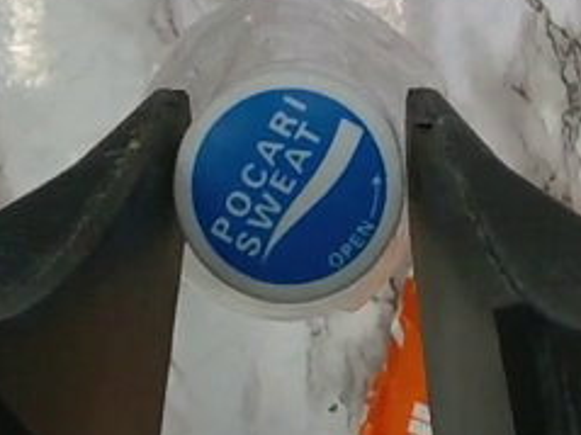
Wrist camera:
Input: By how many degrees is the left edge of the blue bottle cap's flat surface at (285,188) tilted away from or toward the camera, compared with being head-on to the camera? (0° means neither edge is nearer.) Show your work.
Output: Normal (right, down, forward): (0.02, 0.21, -0.98)
Result: toward the camera by 1 deg
